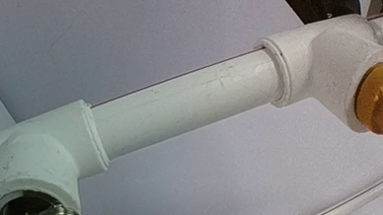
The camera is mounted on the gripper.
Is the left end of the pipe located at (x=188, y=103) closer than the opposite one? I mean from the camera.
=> yep
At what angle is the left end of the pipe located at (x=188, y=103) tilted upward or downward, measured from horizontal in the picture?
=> downward by 20°
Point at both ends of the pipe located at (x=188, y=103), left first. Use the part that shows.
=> (x=100, y=136) and (x=277, y=70)
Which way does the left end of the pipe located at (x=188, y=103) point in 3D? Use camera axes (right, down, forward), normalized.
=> (-0.92, 0.34, -0.19)
